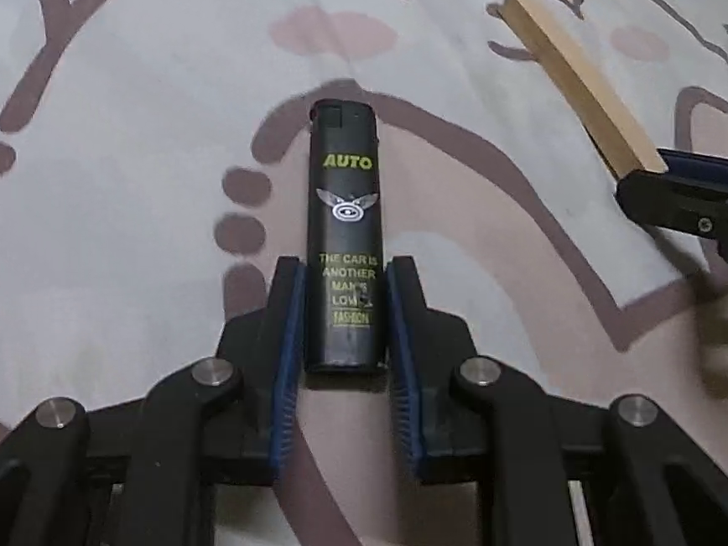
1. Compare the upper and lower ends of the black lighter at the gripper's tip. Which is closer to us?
the lower end
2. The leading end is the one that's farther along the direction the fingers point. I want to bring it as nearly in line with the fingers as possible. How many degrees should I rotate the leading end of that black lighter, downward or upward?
turn it downward by 39°
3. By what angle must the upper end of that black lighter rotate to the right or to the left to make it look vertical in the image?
turn it to the right by 1°
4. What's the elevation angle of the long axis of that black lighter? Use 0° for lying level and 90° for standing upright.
2°
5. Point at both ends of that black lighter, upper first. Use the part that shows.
341,100 and 347,374
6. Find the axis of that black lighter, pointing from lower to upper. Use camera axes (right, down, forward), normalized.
[-0.04, -0.93, 0.37]
